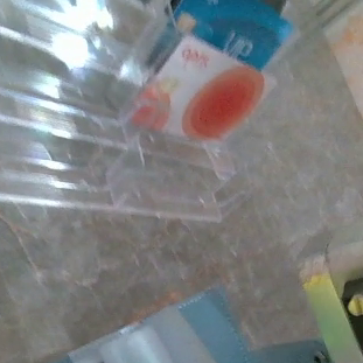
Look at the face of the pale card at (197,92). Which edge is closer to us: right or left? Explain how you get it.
Normal (right, down, forward): (0.45, 0.73, -0.52)
Result: The left edge

